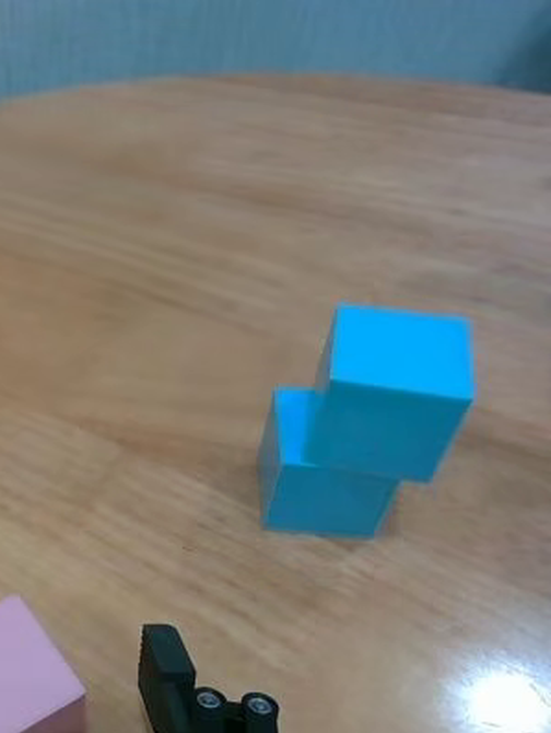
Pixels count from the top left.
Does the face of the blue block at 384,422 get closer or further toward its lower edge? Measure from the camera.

Further

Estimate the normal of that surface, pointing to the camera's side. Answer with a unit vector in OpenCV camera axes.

[-0.07, 0.63, -0.77]

